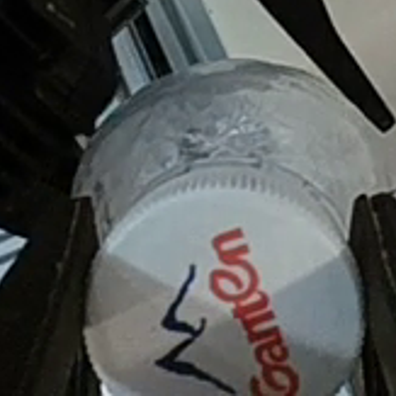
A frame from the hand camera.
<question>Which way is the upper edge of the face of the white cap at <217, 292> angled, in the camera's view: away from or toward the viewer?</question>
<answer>toward</answer>
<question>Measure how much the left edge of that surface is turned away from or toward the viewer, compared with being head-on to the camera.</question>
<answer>away by 2 degrees</answer>
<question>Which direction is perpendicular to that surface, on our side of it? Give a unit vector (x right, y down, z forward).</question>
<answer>x=-0.05, y=0.20, z=-0.98</answer>
